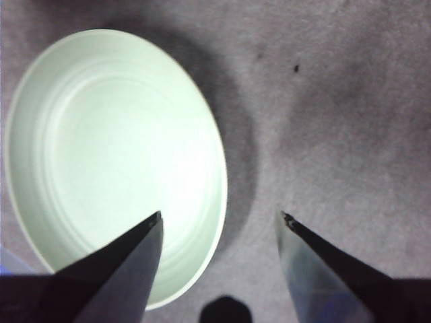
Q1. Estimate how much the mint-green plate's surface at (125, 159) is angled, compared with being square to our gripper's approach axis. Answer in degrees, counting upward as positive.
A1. 12

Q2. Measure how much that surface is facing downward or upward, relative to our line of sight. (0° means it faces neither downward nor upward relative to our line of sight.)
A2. down by 11 degrees

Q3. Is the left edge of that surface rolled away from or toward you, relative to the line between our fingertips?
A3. away

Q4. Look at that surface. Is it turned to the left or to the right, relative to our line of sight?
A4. left

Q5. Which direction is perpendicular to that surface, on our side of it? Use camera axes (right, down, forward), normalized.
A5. (-0.46, 0.15, -0.87)

